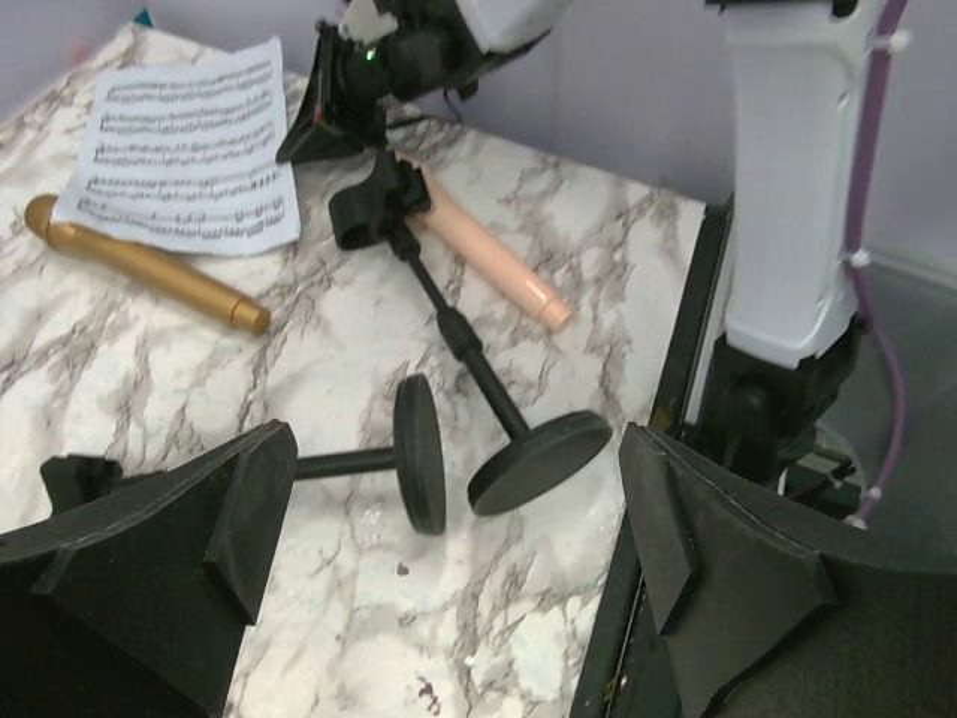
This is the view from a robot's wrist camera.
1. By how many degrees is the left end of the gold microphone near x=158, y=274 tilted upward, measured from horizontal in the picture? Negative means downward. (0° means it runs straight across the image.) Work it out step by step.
Ends: left x=22, y=215; right x=270, y=322
Result: 23
